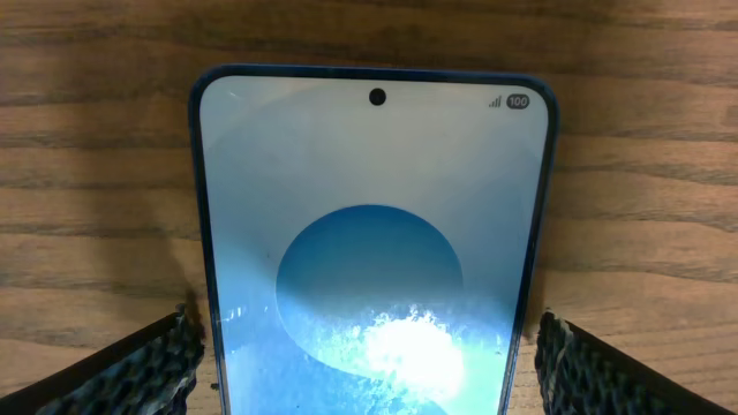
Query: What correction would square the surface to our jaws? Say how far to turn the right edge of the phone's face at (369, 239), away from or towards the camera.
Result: Turn it 4° towards the camera
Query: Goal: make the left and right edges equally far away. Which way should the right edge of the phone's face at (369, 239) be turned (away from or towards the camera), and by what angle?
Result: Turn it 4° towards the camera
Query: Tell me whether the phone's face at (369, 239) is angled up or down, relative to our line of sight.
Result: Down
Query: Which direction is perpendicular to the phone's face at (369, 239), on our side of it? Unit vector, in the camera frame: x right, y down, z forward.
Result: [0.06, 0.28, -0.96]
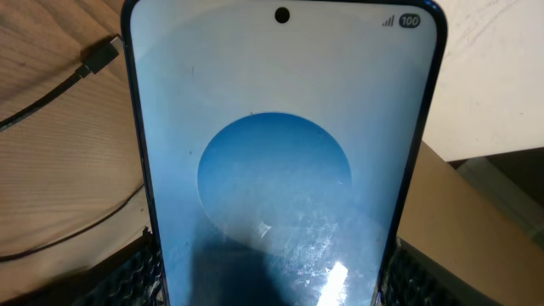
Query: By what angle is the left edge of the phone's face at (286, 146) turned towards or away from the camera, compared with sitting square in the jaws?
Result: 2° away from the camera
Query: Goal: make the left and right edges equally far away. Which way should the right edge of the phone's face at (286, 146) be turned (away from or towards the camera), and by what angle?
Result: 0°
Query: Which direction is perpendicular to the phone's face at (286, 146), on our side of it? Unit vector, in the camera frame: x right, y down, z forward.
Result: [-0.04, 0.35, -0.94]
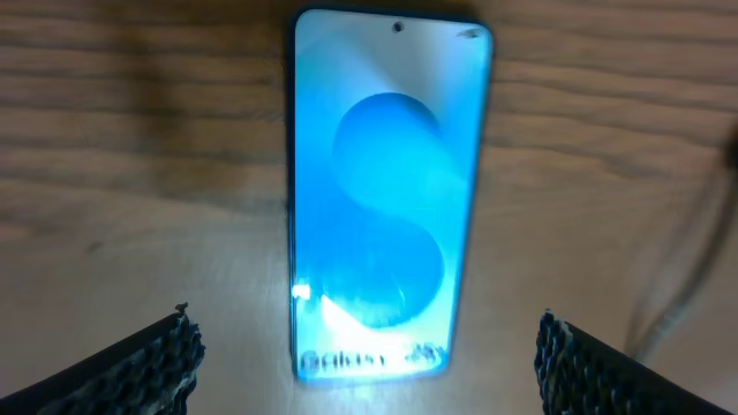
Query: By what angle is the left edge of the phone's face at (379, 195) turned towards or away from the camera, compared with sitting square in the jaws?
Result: 12° towards the camera
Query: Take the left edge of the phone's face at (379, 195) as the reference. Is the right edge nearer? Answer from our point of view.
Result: No
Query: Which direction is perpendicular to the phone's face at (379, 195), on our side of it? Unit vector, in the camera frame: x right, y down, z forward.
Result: [0.20, 0.32, -0.93]
